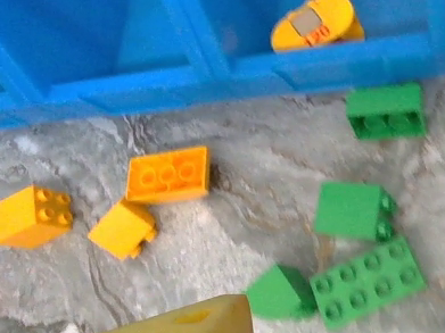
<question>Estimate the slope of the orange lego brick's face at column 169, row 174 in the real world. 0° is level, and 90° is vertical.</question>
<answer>3 degrees</answer>
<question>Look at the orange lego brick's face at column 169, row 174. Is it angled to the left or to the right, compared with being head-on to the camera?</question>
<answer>To the left</answer>
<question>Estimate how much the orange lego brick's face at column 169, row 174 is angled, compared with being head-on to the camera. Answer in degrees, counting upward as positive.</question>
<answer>17</answer>
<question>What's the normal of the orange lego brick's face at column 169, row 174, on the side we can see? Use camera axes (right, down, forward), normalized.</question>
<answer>(-0.52, -0.24, -0.82)</answer>
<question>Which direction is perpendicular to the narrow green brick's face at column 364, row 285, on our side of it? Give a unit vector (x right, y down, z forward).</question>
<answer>(-0.52, -0.25, -0.82)</answer>
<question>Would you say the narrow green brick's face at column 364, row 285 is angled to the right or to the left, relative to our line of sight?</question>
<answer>To the left</answer>
